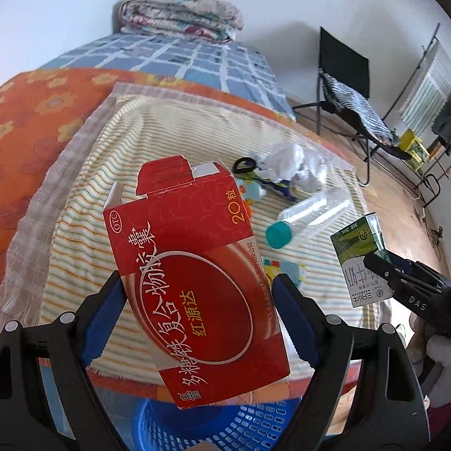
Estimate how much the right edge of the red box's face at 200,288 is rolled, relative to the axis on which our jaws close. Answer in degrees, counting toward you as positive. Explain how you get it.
Normal (right, down, forward): x=0.20, y=-0.12, z=-0.97
Line between the fingertips: x=0.99, y=0.00, z=0.14
Result: -4
